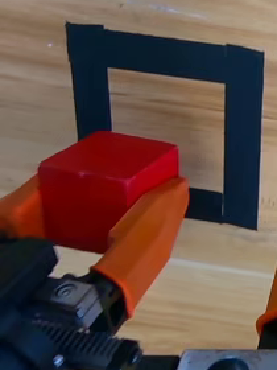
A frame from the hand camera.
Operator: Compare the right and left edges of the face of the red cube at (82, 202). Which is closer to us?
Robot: right
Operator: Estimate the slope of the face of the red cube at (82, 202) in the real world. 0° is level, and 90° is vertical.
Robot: 1 degree
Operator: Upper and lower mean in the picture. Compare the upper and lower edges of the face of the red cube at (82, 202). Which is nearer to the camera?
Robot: upper
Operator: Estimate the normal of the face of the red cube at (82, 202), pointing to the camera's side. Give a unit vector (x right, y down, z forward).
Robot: x=-0.49, y=0.43, z=-0.76
